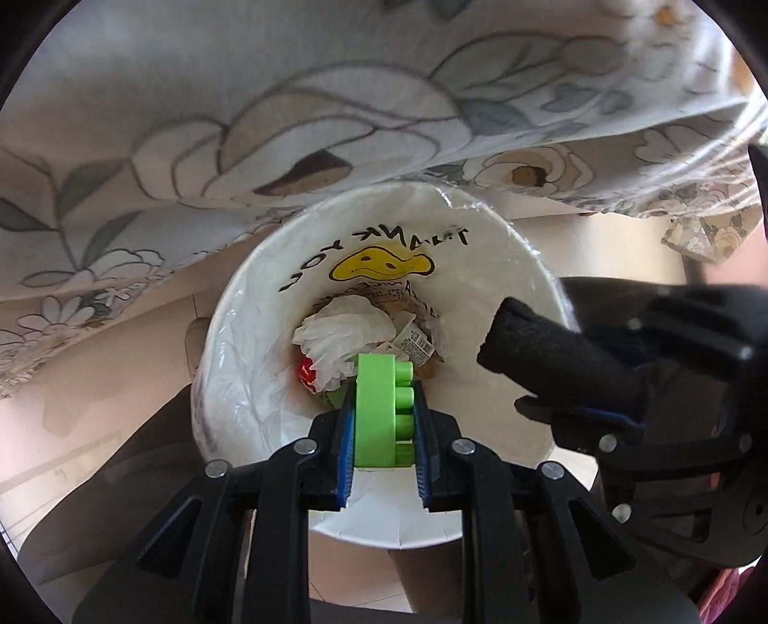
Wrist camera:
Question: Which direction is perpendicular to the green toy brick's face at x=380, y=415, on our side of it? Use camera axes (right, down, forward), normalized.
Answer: (-0.03, -0.58, -0.81)

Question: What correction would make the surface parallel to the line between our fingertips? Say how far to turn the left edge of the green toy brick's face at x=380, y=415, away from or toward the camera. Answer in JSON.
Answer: {"turn": "toward", "degrees": 2}

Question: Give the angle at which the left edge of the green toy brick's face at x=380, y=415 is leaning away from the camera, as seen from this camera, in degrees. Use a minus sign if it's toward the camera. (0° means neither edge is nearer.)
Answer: 3

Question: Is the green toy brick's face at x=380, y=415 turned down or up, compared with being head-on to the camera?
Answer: up

